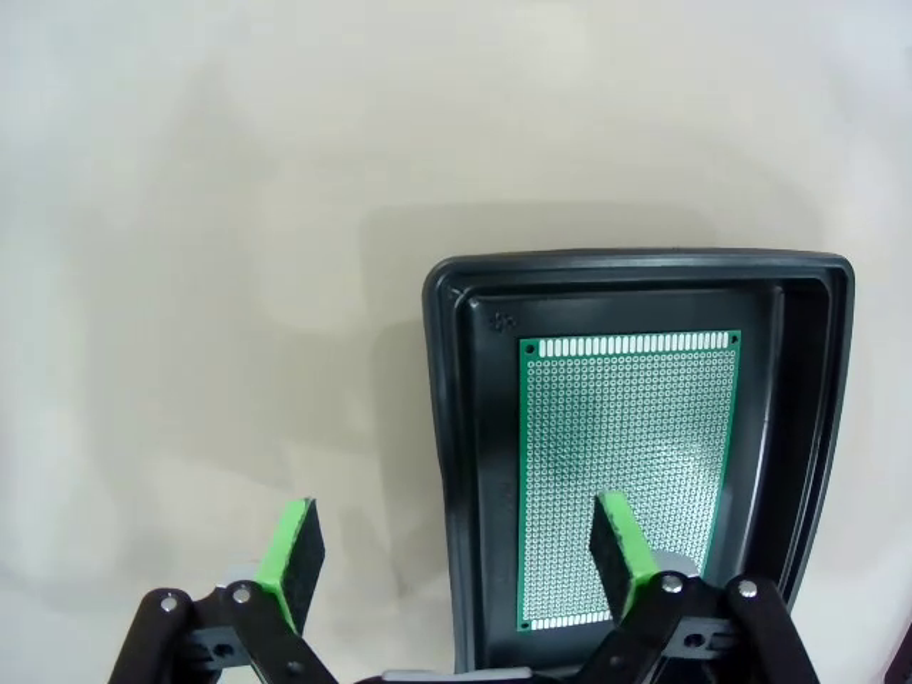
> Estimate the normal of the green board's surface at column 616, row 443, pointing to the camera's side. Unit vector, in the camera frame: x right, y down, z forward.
(0.04, 0.22, -0.98)
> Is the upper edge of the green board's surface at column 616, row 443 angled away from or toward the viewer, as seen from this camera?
Toward
